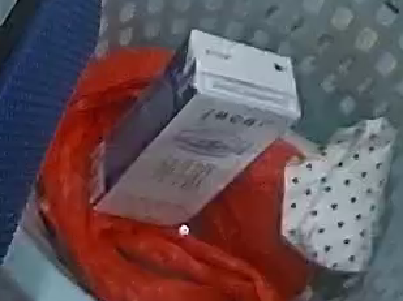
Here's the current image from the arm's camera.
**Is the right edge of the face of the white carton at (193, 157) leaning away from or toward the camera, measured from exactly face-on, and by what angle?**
4 degrees away from the camera

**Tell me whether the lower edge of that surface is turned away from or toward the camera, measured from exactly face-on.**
Away from the camera

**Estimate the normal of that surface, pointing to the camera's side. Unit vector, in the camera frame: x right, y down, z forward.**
[0.04, 0.84, -0.54]

